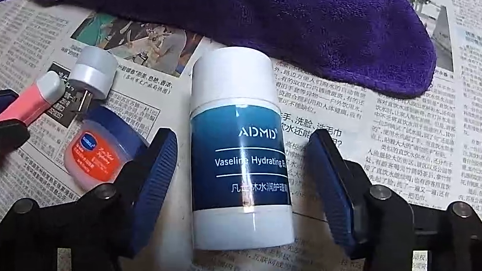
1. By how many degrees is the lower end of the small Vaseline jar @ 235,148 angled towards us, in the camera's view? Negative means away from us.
18
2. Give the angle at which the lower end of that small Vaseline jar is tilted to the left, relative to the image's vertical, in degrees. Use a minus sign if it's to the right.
-5
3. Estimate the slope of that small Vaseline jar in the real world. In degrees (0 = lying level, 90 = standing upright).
2°
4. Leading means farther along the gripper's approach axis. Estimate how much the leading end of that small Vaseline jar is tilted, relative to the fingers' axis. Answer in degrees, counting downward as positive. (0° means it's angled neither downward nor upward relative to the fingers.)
-42
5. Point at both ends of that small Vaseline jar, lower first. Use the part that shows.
244,249 and 227,47
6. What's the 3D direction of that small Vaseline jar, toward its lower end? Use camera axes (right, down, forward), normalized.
[0.09, 0.95, -0.31]
